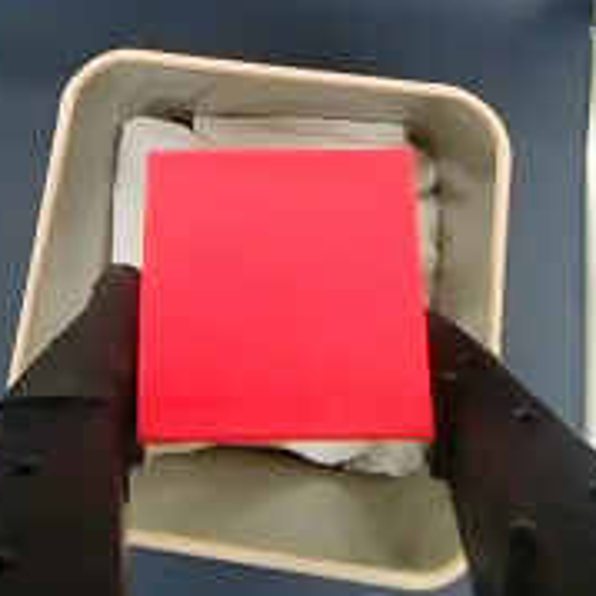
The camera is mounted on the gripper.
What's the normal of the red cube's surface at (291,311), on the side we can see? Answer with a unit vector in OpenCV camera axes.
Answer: [0.06, -0.04, -1.00]
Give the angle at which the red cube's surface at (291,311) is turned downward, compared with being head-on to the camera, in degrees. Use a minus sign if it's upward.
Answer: -1
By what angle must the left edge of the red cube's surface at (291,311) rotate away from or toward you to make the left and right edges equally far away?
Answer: turn it away from me by 3 degrees
